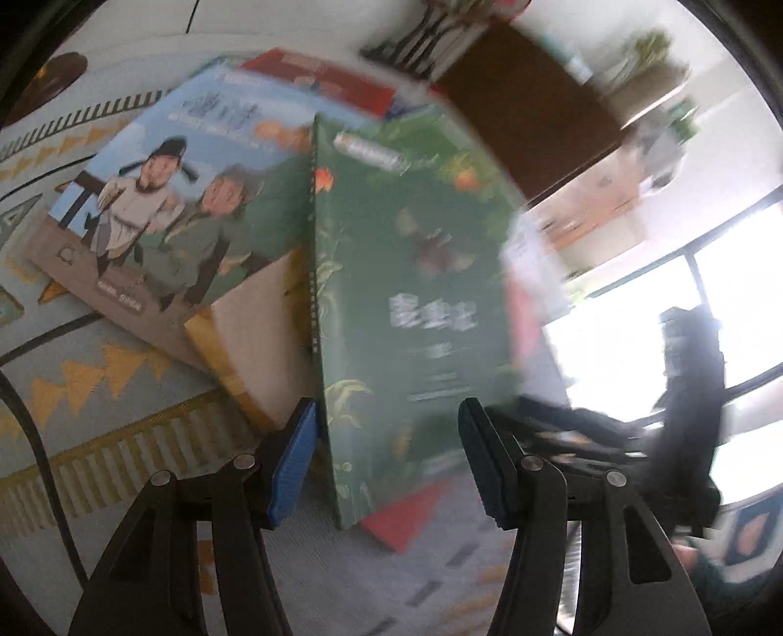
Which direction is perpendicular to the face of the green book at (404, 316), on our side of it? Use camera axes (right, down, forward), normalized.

x=0.59, y=-0.24, z=-0.77

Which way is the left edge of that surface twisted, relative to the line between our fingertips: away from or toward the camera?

toward the camera

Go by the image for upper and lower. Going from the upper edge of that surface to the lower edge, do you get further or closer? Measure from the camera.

closer

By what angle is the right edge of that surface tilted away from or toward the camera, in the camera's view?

away from the camera by 40°

